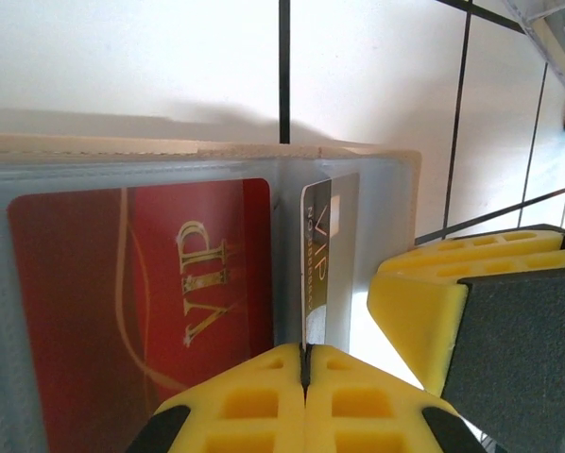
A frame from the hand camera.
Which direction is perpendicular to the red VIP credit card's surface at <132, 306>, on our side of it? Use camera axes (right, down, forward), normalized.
[0.61, 0.20, -0.77]
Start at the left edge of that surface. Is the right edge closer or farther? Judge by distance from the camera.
farther
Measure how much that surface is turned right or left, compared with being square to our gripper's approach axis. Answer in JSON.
{"direction": "right", "degrees": 41}
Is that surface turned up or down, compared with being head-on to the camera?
down
